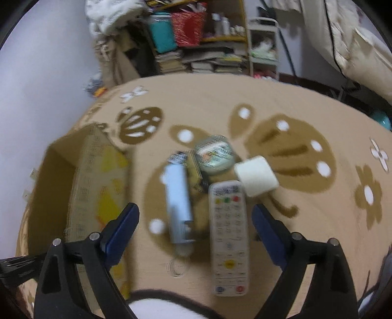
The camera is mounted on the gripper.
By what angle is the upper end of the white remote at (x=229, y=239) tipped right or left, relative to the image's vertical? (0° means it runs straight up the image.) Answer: 2 degrees left.
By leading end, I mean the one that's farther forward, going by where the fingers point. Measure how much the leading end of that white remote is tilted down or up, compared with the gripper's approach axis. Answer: 45 degrees up.
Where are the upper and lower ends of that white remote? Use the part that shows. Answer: (x=225, y=181) and (x=230, y=297)
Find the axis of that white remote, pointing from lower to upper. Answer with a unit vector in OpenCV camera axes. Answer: [-0.01, -0.85, 0.52]
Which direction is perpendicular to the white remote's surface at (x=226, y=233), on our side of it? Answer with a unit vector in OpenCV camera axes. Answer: [-0.35, -0.48, -0.80]
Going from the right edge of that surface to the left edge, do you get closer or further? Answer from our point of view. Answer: Further.
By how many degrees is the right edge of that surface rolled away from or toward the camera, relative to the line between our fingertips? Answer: 21 degrees toward.
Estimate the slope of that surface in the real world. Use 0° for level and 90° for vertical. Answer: 8 degrees.
